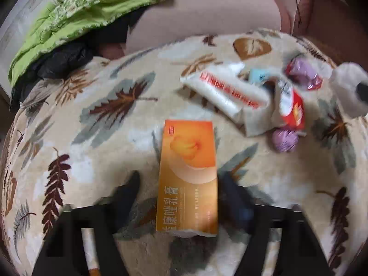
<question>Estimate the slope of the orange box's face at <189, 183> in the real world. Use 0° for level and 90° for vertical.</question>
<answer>8°</answer>
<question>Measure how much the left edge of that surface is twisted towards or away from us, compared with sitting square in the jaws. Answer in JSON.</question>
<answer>{"direction": "away", "degrees": 1}</answer>
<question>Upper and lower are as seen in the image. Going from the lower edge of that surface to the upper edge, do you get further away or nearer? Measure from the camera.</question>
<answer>Further away</answer>
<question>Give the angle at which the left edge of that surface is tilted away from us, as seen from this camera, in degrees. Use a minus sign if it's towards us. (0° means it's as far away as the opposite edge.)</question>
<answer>-3</answer>
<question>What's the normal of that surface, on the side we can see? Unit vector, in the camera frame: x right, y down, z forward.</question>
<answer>[0.02, -0.50, -0.87]</answer>
